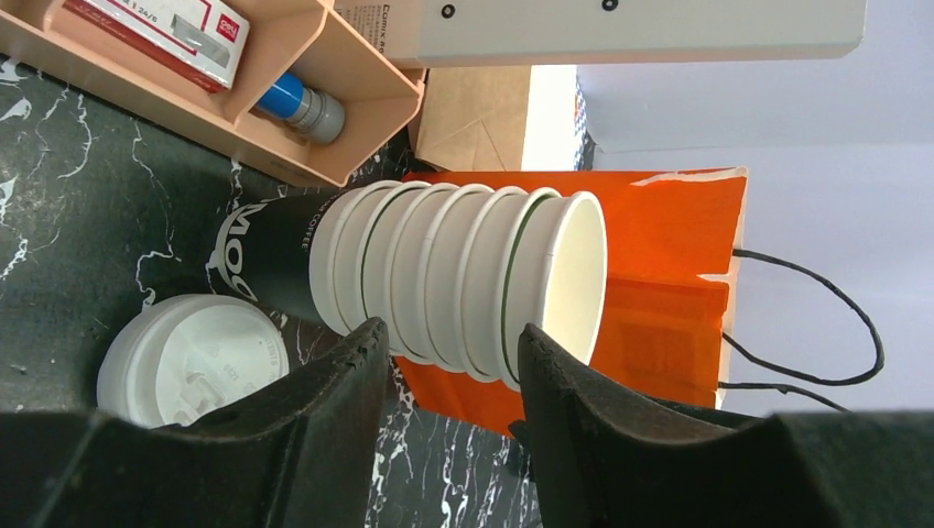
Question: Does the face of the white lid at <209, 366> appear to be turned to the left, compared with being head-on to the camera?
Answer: nope

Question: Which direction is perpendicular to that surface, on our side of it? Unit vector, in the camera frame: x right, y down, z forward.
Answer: (0.87, -0.10, -0.49)

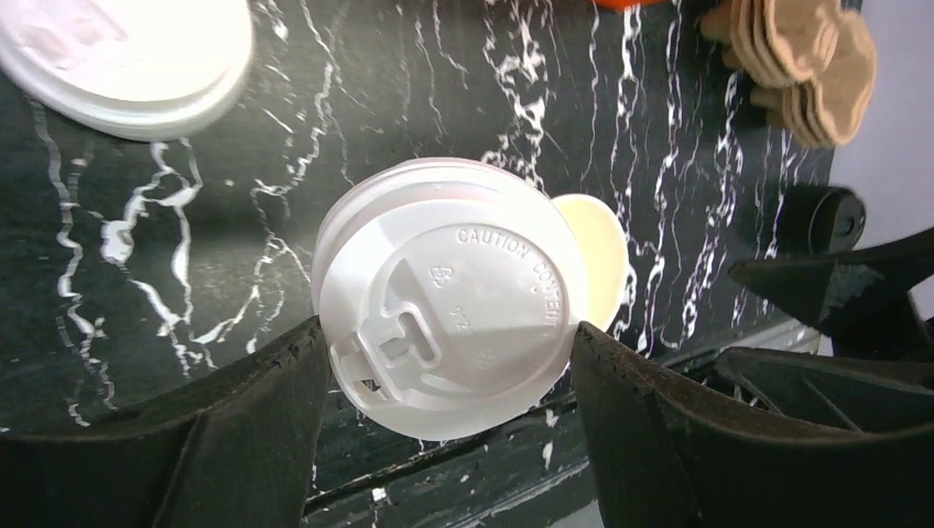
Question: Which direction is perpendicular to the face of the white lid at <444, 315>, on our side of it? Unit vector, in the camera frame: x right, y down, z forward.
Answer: (0.16, 0.34, -0.93)

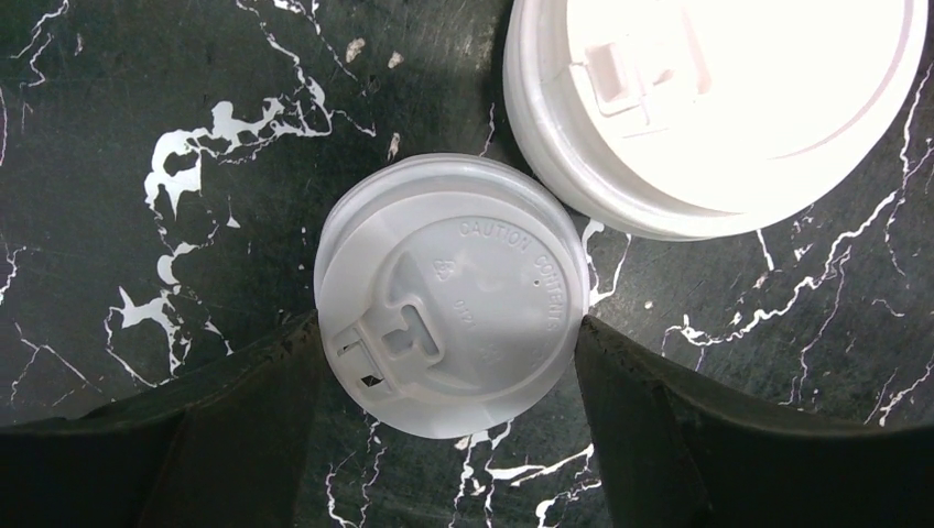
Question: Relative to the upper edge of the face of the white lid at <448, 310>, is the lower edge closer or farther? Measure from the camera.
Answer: farther

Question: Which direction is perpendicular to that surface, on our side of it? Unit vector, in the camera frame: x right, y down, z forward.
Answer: (0.06, 0.29, -0.95)

